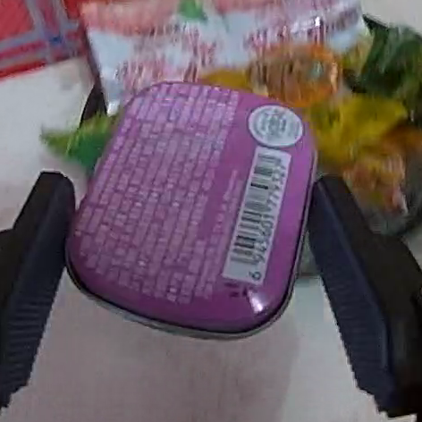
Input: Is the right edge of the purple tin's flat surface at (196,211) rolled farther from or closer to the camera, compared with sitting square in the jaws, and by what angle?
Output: Closer by 2°
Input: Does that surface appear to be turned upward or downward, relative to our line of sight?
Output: Up
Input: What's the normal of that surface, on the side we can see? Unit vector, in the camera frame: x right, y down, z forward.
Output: (0.02, -0.45, -0.89)
